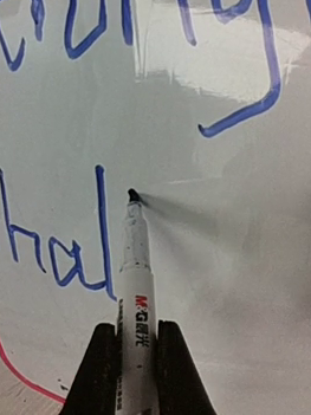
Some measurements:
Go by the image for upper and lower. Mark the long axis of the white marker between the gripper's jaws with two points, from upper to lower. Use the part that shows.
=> (136, 189) and (137, 414)
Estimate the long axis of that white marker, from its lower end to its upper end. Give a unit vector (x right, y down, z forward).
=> [-0.04, -0.60, 0.80]
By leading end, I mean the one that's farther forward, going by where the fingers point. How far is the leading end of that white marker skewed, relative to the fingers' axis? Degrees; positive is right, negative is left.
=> 0
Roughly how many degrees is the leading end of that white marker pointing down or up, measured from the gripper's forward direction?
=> 0 deg.
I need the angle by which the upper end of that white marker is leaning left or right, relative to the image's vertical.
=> 0 deg.
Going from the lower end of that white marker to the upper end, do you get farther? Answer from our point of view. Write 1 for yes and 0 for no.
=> 1
